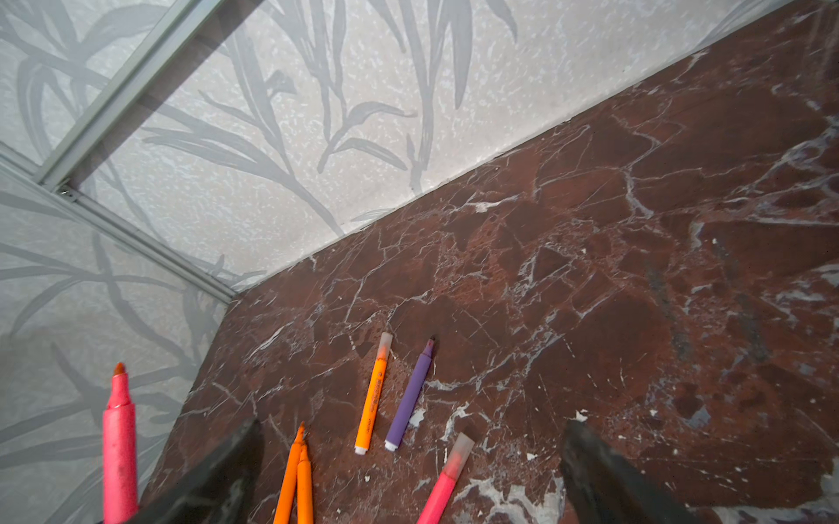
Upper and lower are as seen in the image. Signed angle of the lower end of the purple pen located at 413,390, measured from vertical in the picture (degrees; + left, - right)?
21
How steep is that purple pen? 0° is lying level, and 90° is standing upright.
0 deg.
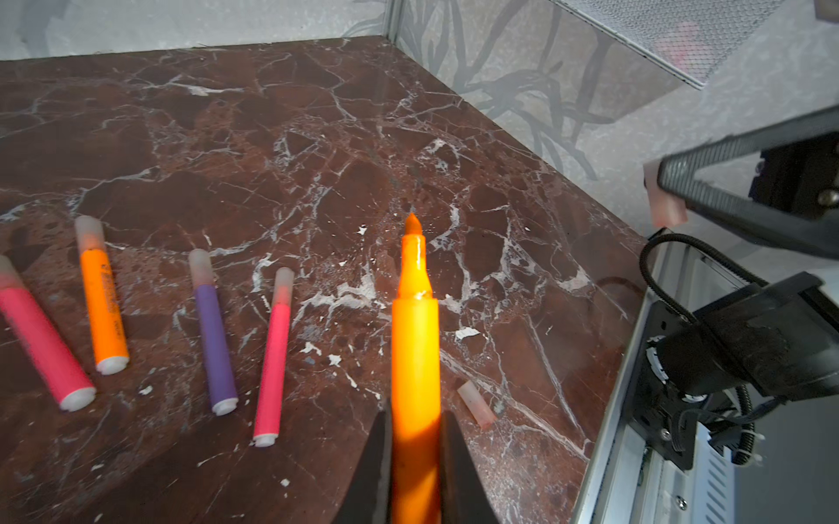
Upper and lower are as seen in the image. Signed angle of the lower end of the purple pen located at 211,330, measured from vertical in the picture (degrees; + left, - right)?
-9
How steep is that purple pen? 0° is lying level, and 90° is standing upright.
0 deg.
